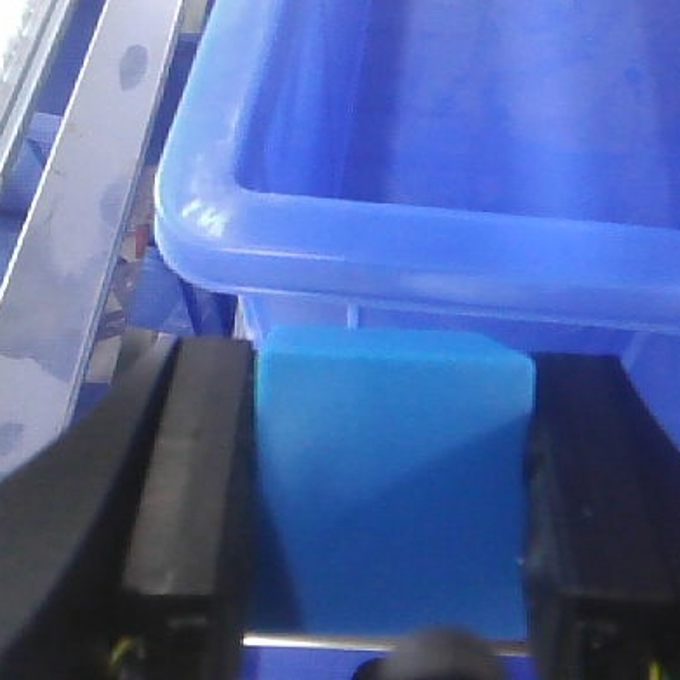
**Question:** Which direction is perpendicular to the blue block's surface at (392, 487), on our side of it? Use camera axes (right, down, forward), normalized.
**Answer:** [-0.03, 0.24, -0.97]

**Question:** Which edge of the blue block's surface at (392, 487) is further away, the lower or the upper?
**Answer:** Lower.

